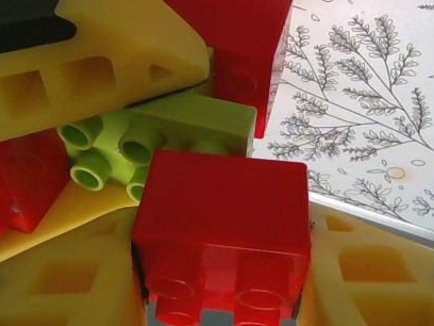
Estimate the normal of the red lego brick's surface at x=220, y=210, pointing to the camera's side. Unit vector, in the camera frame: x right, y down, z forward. [0.00, -0.53, -0.85]
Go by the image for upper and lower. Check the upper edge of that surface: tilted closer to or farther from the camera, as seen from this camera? farther from the camera
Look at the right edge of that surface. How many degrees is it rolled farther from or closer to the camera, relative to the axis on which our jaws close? farther from the camera by 1°
